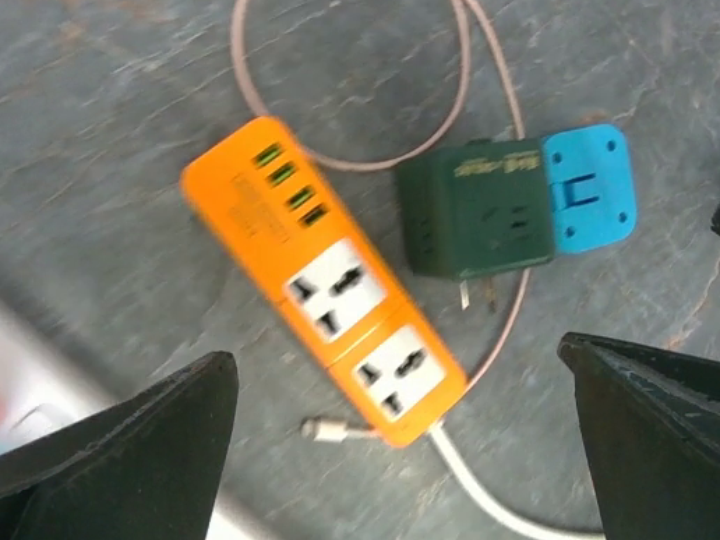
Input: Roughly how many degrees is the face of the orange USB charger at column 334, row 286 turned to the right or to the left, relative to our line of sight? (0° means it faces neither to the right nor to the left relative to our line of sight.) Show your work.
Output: Normal (right, down, forward): (0.28, 0.07, -0.96)
Result: 14° right
